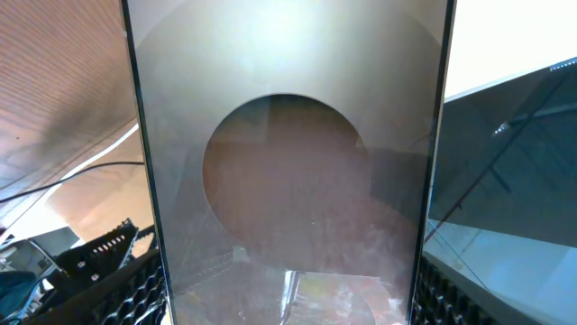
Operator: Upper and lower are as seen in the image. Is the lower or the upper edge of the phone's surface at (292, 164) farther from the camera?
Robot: The lower edge.
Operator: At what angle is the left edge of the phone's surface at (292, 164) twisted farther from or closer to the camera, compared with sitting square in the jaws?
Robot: Farther from the camera by 1 degree.
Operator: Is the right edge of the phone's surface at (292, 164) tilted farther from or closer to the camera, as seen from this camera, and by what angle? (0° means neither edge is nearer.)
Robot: Closer to the camera by 1 degree.
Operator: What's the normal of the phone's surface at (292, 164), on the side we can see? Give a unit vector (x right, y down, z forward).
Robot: x=-0.02, y=0.29, z=-0.96
